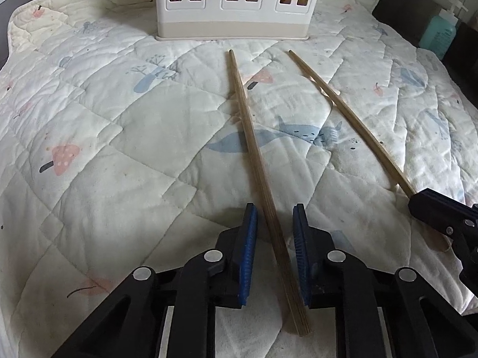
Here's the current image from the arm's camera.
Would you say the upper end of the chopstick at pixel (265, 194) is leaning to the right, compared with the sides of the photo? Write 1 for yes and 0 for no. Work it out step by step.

Ends: upper (230, 50); lower (305, 335)
Result: 0

